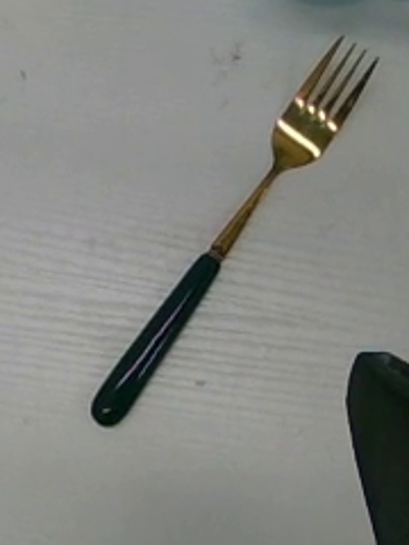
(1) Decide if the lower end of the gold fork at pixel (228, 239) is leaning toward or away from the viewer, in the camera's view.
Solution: toward
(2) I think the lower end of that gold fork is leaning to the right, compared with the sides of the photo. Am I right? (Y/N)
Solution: N
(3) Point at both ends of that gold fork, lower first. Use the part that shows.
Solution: (98, 421) and (363, 49)
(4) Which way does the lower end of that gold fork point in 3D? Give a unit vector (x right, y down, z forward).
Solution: [-0.57, 0.80, -0.19]
